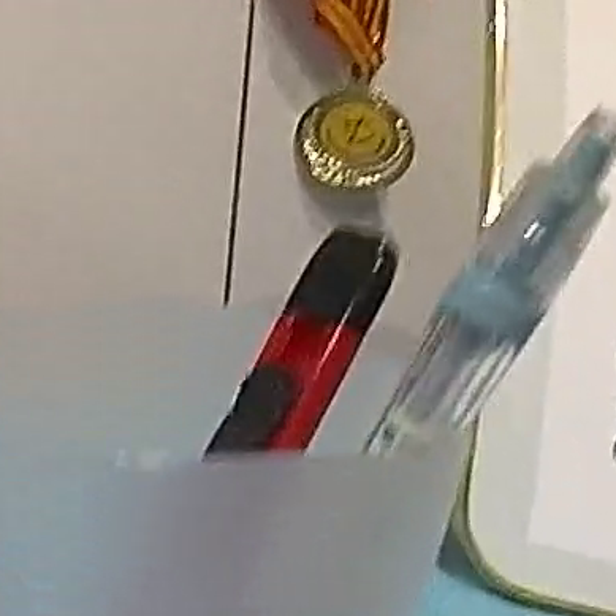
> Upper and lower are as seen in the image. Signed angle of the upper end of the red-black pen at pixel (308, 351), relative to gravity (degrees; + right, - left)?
20
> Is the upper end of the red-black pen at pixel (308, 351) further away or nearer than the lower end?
further away
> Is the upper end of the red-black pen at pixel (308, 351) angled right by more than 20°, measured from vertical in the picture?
yes
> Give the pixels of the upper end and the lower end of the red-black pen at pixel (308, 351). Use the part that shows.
(375, 233) and (243, 471)
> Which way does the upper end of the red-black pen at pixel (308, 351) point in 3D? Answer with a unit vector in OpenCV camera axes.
(0.45, -0.86, 0.24)
